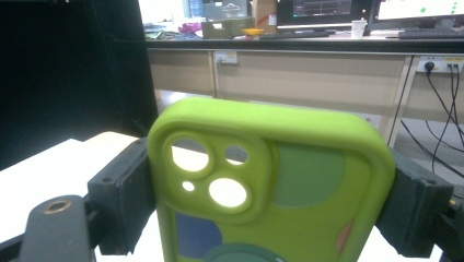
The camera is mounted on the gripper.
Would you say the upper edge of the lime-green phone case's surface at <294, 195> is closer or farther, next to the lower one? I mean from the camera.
Closer.

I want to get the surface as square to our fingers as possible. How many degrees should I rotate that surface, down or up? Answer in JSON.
{"turn": "up", "degrees": 4}

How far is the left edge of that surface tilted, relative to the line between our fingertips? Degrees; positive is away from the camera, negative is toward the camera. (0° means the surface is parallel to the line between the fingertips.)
9

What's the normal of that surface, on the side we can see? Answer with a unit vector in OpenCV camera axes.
[-0.15, 0.37, -0.92]

